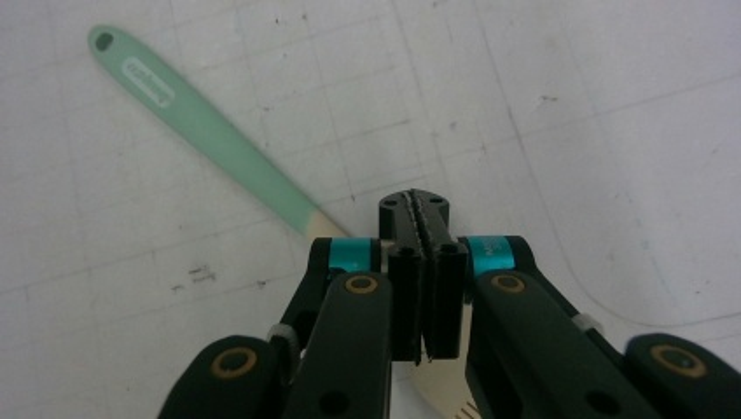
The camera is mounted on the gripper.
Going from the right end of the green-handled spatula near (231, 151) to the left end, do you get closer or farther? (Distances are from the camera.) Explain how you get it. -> Ends: left (94, 28); right (337, 245)
Axis, right to left (right, down, forward): [-0.75, -0.65, 0.13]
Result: farther
